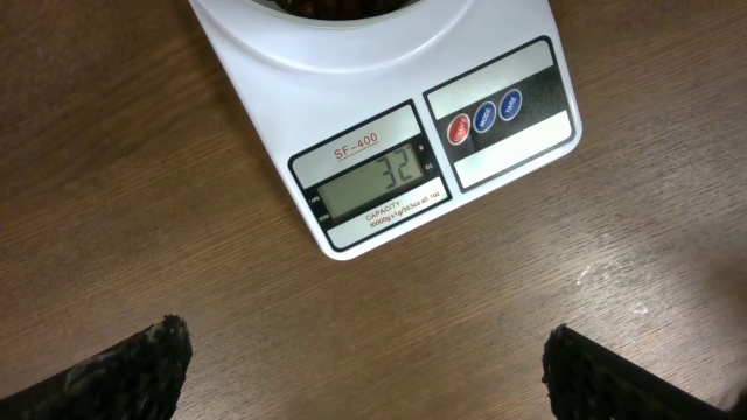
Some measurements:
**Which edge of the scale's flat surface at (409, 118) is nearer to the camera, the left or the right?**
left

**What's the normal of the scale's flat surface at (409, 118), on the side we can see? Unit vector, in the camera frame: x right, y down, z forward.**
x=0.13, y=0.27, z=-0.95

